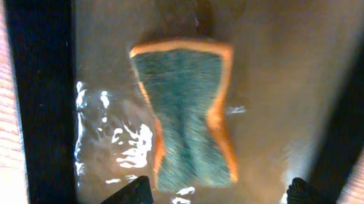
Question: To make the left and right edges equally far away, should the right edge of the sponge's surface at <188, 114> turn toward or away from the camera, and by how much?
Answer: Turn it 1 deg away from the camera.

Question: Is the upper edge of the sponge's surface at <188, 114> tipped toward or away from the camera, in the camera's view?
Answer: Toward.

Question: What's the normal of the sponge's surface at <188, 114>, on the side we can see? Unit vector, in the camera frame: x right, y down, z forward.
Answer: x=-0.04, y=0.31, z=-0.95

